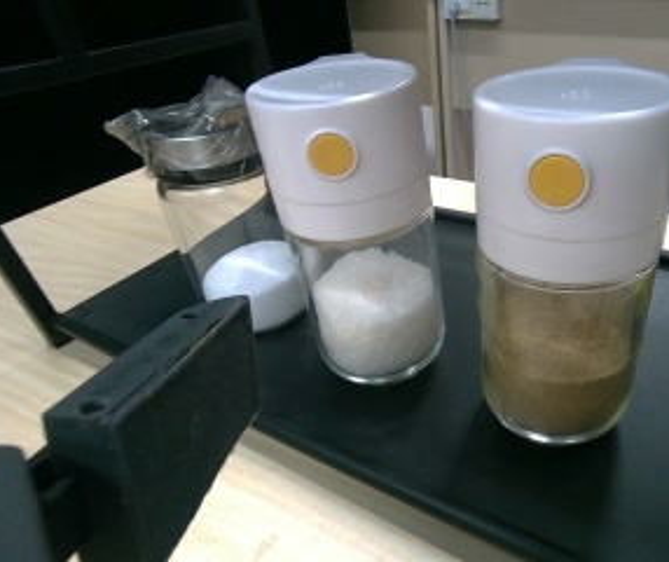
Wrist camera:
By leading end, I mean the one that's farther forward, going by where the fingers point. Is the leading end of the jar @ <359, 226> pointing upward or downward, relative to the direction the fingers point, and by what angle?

71° downward

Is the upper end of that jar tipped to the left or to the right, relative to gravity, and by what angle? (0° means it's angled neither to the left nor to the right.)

0°

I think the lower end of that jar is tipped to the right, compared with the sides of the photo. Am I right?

yes

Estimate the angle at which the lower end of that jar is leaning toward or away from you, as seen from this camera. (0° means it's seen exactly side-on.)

33° away from me

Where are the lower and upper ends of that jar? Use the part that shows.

<390, 383> and <326, 57>

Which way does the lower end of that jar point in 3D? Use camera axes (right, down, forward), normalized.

[0.20, 0.80, 0.57]

